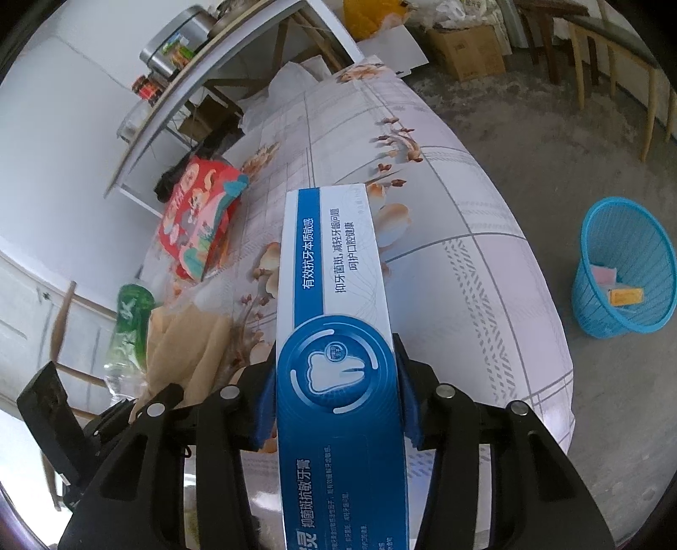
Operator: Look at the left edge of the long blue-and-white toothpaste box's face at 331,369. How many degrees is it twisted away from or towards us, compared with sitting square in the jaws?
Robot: 3° away
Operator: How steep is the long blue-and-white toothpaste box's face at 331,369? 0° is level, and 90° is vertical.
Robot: 29°
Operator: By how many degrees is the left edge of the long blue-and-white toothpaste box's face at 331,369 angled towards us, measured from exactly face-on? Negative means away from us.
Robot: -4
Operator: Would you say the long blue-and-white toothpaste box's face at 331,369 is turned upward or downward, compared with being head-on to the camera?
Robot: up
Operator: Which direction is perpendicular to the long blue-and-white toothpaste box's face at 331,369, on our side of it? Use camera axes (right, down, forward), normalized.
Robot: [-0.04, -0.53, -0.85]
